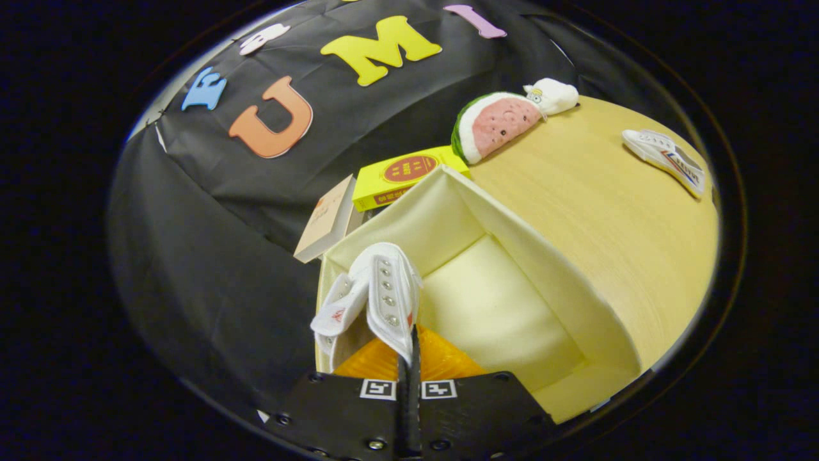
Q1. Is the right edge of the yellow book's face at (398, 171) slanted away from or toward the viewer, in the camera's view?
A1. Toward.

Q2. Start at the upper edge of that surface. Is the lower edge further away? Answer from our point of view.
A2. No.

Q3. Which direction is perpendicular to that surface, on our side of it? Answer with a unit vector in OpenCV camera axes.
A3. x=-0.25, y=-0.61, z=-0.75

